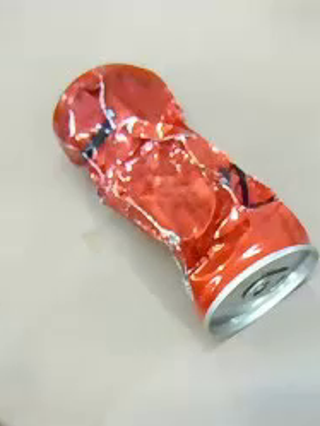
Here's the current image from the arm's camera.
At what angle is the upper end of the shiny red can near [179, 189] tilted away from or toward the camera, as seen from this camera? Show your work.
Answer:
Ends: upper [76, 77]; lower [278, 304]
Axis, lower to upper (right, down, forward): x=-0.54, y=-0.65, z=0.53
Result: 35° away from the camera
